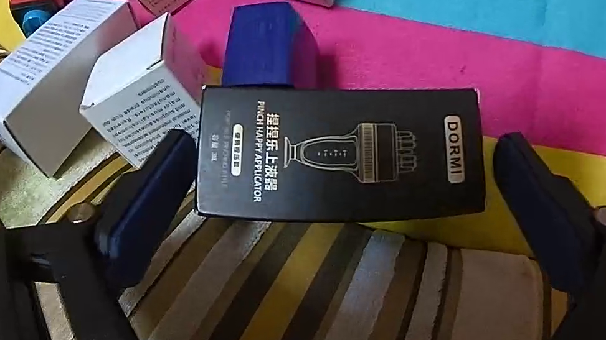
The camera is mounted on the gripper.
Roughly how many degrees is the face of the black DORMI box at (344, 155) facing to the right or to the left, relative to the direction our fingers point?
4 deg right.

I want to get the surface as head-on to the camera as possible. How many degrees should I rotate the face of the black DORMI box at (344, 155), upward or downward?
Turn it 7 deg down.

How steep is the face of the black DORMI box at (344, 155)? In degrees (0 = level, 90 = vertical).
12 deg.

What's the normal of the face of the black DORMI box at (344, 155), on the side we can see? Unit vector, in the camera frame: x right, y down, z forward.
[-0.05, -0.09, -0.99]

